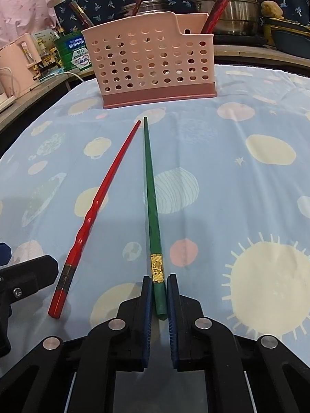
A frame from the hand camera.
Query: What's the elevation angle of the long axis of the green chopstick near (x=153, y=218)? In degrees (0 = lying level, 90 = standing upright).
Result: 1°.
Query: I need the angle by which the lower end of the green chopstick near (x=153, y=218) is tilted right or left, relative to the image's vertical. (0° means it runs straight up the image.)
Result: Right by 5°.
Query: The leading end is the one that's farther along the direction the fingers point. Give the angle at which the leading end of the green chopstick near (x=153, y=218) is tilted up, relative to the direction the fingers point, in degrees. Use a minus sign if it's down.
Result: 40
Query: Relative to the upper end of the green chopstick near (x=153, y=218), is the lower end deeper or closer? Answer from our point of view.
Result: Closer.
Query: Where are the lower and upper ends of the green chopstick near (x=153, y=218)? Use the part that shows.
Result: (x=162, y=320) and (x=145, y=117)
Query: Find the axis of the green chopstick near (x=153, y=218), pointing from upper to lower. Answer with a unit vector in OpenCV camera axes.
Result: x=0.07, y=0.74, z=-0.66
